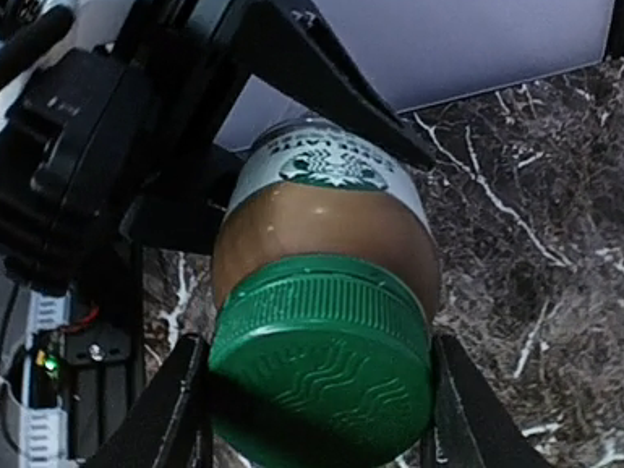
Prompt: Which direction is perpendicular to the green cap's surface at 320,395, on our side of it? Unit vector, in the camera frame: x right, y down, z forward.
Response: x=-0.05, y=0.38, z=-0.92

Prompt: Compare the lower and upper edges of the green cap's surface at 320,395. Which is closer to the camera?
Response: Upper.

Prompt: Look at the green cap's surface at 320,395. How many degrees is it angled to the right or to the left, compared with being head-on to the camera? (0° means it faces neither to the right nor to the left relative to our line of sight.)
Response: Left by 2 deg.

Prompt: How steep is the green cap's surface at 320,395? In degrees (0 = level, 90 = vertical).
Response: 59 deg.

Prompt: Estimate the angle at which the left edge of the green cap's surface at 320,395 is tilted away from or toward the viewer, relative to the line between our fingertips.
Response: Away by 2 deg.

